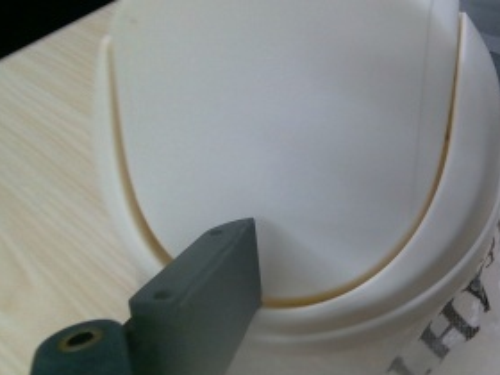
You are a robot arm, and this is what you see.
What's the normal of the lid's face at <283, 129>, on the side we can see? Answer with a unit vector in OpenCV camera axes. [-0.41, 0.05, -0.91]
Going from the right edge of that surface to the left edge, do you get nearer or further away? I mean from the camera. Further away.
